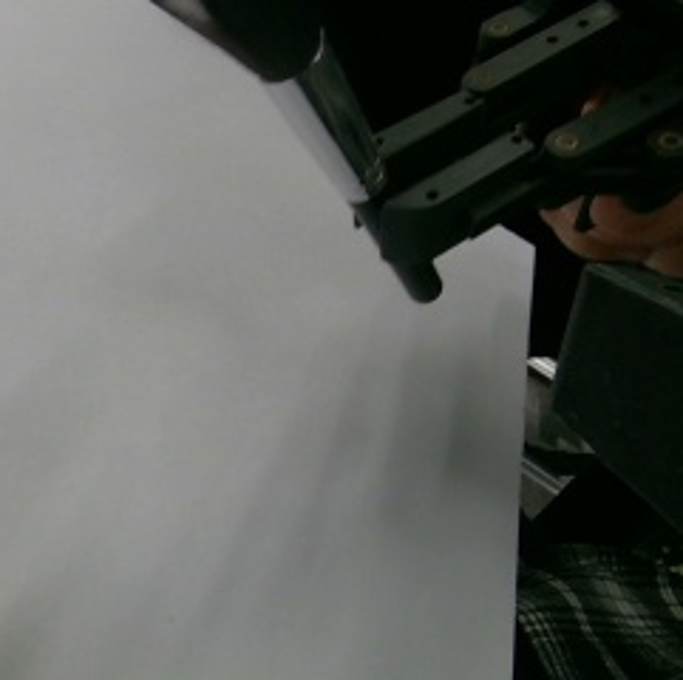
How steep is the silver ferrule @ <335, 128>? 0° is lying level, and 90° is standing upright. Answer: 32 degrees
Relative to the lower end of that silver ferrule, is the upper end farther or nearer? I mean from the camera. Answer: nearer
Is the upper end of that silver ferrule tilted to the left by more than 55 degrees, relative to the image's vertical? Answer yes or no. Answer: no
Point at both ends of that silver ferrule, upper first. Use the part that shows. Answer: <294, 59> and <374, 194>
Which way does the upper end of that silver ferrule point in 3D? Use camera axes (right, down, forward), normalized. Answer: x=-0.28, y=-0.21, z=-0.94
